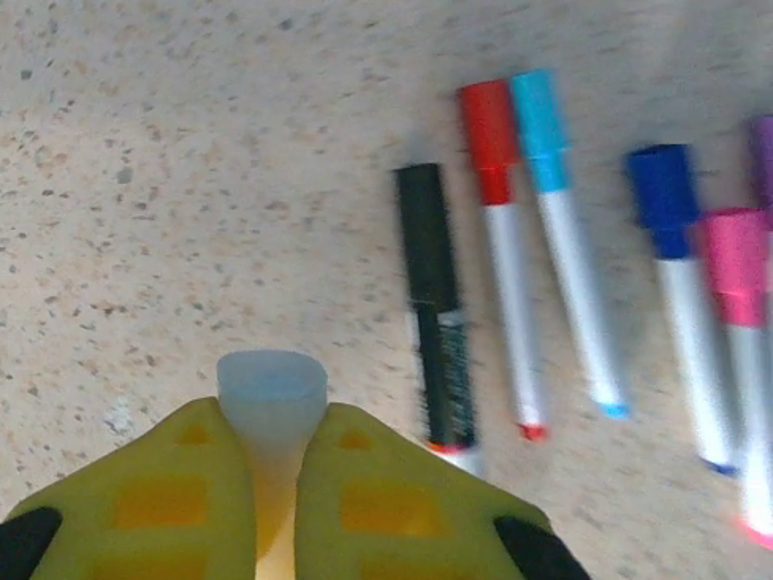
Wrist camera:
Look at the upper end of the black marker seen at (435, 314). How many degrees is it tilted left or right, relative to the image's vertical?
left by 8 degrees

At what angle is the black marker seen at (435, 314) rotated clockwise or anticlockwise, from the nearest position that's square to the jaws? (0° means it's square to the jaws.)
anticlockwise by 10 degrees

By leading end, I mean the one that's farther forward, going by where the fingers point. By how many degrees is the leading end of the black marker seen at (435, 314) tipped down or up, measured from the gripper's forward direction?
up by 67 degrees

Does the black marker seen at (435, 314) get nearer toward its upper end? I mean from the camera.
yes

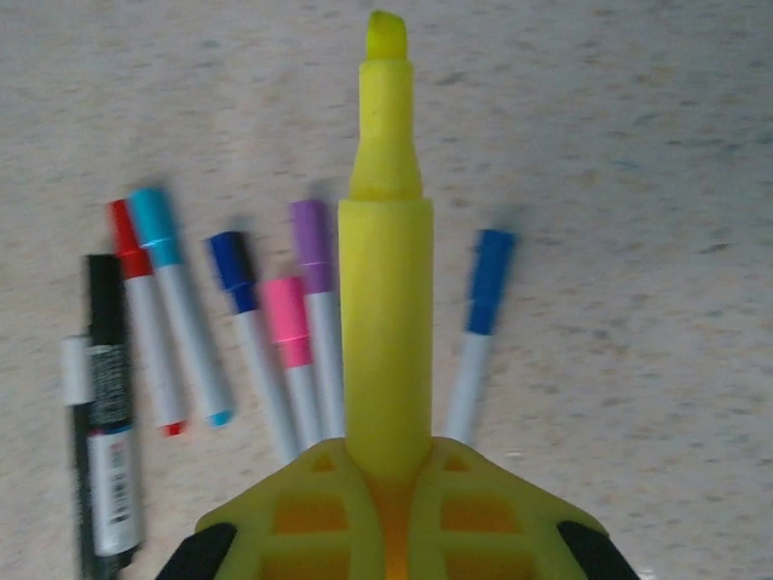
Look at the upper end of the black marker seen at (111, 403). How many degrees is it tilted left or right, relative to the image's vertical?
left by 2 degrees

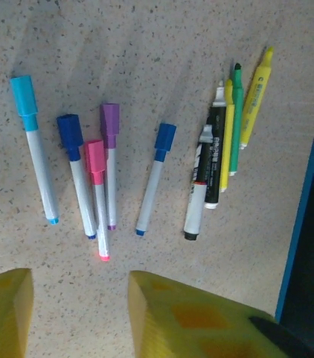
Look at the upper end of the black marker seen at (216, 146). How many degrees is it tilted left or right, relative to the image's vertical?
right by 4 degrees

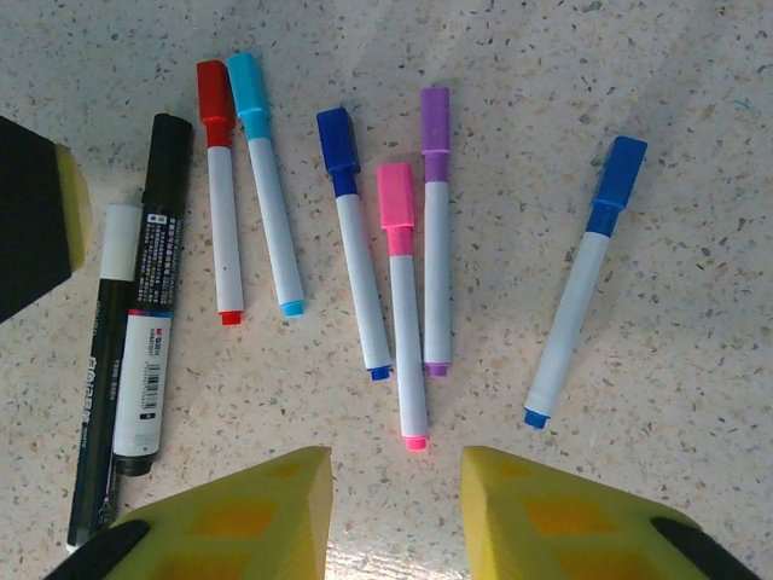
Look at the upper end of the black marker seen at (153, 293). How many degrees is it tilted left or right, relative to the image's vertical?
right by 7 degrees

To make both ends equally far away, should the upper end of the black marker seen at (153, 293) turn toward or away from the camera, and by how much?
0 degrees

